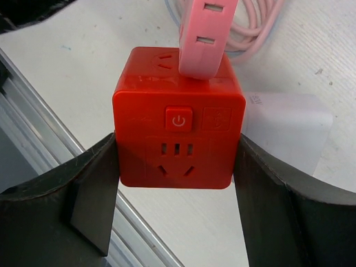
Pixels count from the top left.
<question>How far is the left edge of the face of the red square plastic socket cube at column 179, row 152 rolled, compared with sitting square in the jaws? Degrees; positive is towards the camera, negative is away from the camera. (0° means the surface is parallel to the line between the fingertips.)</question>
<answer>1</answer>
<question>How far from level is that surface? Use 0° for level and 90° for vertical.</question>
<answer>30°</answer>
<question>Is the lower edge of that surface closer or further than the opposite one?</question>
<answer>further</answer>
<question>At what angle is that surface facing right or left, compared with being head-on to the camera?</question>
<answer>1° right</answer>
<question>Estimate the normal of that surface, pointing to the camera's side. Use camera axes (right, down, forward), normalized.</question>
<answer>(0.01, 0.60, -0.80)</answer>
